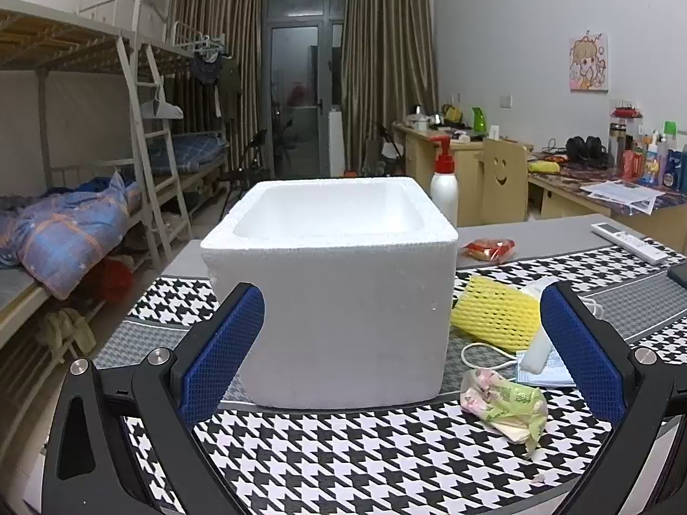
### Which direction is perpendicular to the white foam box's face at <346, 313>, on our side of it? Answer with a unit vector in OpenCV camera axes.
x=0.03, y=0.44, z=-0.90

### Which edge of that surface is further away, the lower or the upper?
lower

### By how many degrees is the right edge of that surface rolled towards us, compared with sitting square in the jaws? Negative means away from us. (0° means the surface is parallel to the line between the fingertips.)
-10

